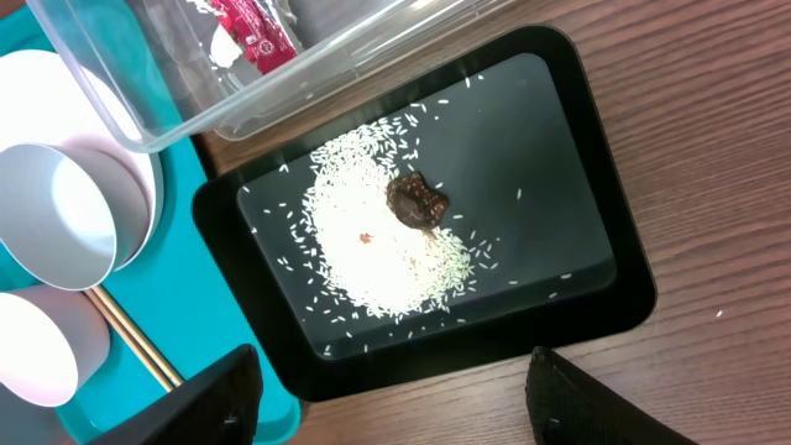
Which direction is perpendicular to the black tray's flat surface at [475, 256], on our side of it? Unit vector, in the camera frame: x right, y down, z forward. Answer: (-0.22, 0.29, -0.93)
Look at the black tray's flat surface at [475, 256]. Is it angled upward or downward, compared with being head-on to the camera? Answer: down
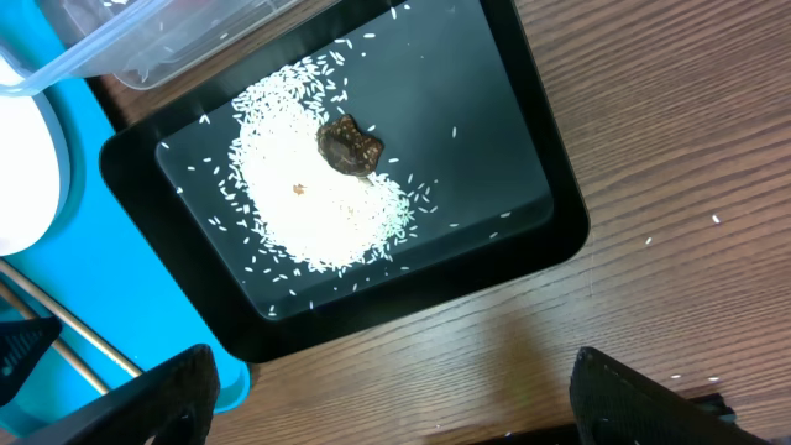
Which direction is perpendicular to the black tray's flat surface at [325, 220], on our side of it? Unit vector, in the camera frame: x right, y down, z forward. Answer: (-0.11, 0.37, -0.92)
